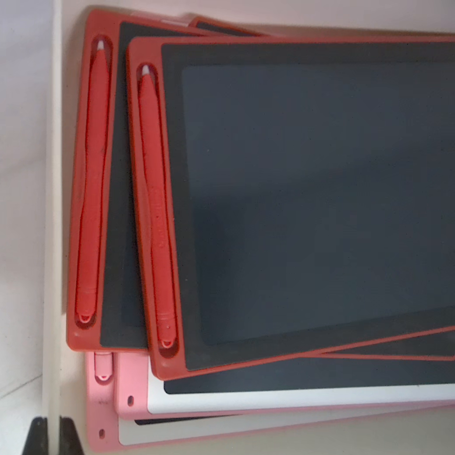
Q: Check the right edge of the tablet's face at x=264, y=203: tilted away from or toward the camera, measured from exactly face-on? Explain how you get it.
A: Normal (right, down, forward): x=0.62, y=-0.02, z=-0.79
Result: Away.
